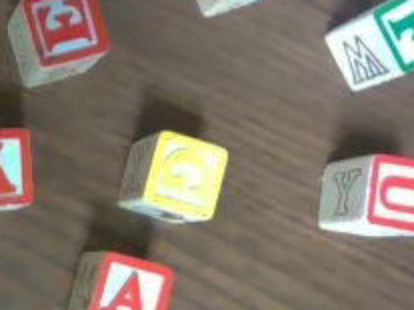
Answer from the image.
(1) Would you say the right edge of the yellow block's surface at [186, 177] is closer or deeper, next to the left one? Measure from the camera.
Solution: deeper
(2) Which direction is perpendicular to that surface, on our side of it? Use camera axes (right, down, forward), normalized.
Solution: x=0.44, y=-0.12, z=-0.89
